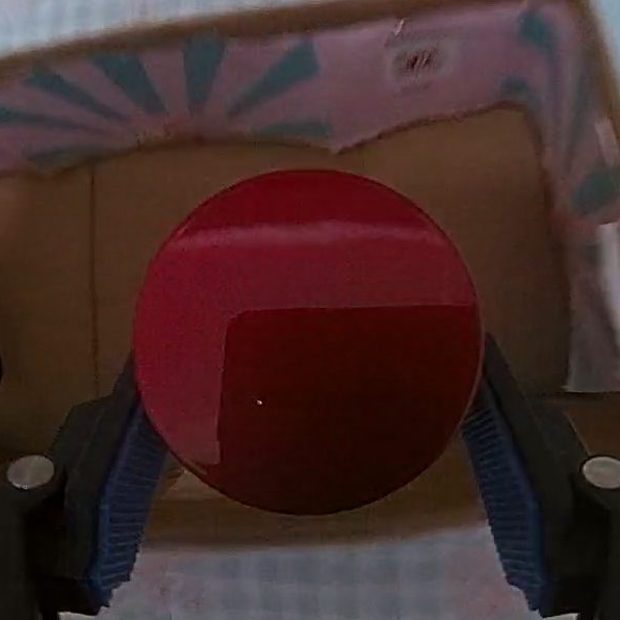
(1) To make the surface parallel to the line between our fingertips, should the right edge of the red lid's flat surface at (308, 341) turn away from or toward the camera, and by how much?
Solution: turn it 1° away from the camera
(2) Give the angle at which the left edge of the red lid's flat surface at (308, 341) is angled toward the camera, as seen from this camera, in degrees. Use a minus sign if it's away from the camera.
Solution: -1
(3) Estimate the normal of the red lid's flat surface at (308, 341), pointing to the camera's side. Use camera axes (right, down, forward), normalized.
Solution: [-0.02, -0.04, -1.00]
